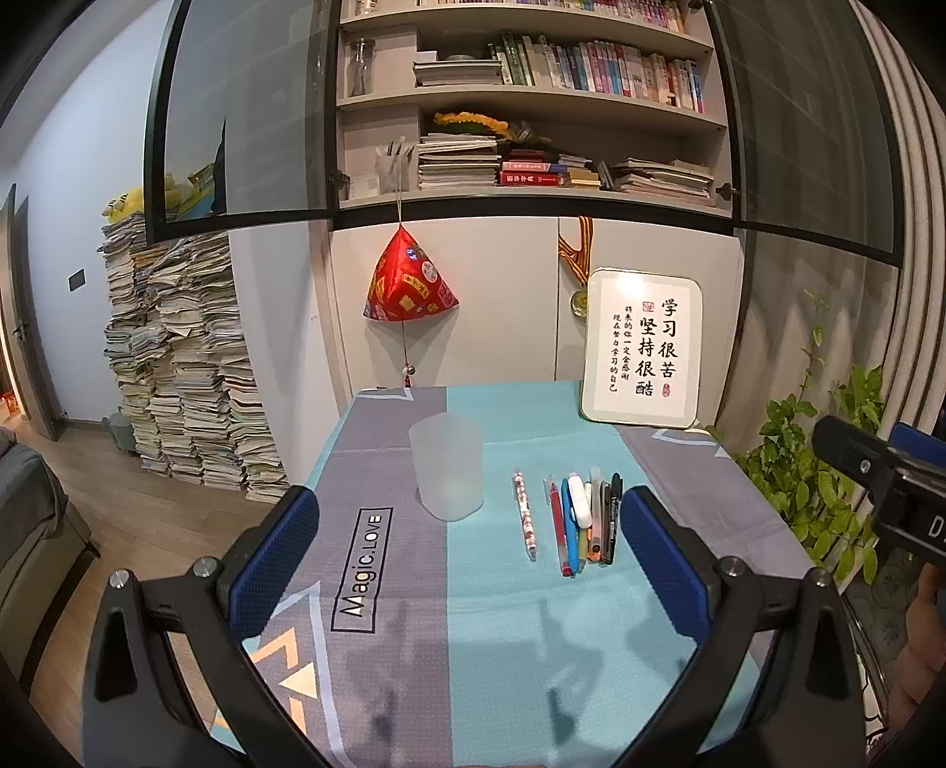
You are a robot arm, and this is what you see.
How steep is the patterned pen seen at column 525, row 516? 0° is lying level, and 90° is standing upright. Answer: 1°.
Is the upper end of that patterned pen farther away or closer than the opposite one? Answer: Farther away.
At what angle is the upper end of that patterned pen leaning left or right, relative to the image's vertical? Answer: 11° left.
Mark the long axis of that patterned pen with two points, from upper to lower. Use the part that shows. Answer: column 516, row 471 and column 534, row 560
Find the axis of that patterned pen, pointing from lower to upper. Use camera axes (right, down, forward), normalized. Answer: [-0.03, -0.44, 0.90]
